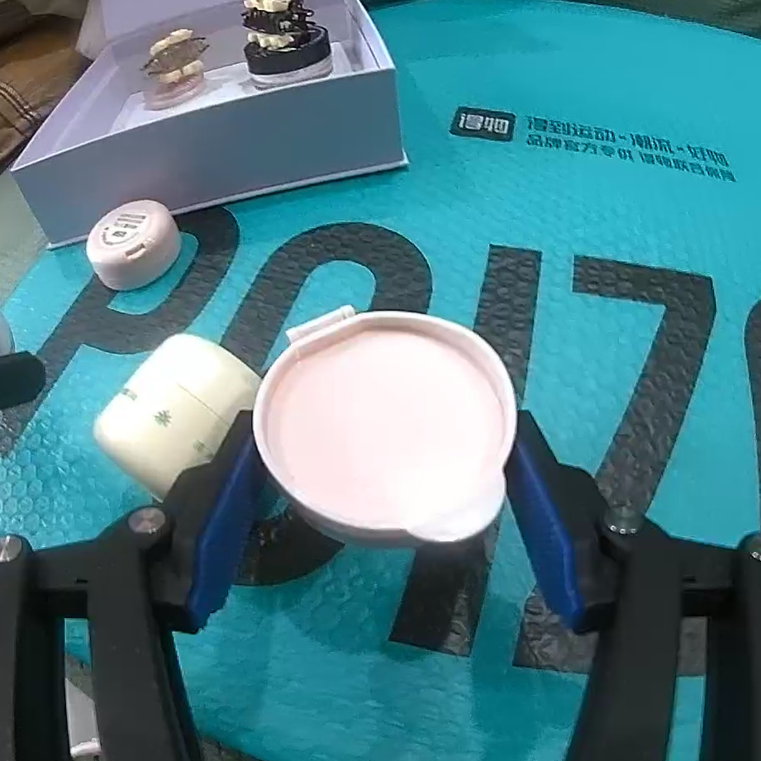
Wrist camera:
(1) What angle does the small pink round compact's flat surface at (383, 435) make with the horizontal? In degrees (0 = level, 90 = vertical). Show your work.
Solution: Normal (right, down, forward): (-0.03, -0.53, -0.85)
Up: (-0.09, -0.51, -0.85)
Result: 4°
